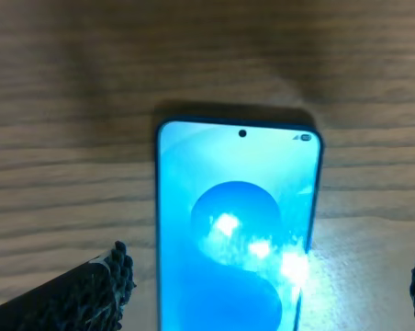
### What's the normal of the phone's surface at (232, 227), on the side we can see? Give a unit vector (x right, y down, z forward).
x=-0.08, y=0.27, z=-0.96

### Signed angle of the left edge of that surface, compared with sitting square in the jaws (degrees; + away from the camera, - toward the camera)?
-7

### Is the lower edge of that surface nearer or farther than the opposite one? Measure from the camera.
Farther

